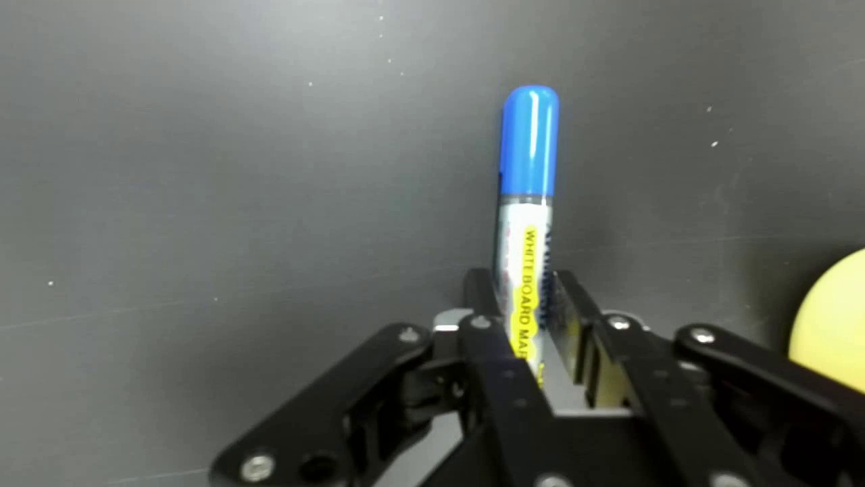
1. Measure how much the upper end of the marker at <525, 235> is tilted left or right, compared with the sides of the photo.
1° right
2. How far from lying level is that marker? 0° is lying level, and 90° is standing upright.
1°
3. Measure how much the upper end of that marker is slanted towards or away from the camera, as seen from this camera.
0°
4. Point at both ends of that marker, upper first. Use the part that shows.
<528, 86> and <521, 382>
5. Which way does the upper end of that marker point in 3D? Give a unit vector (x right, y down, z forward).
[0.02, -1.00, -0.01]
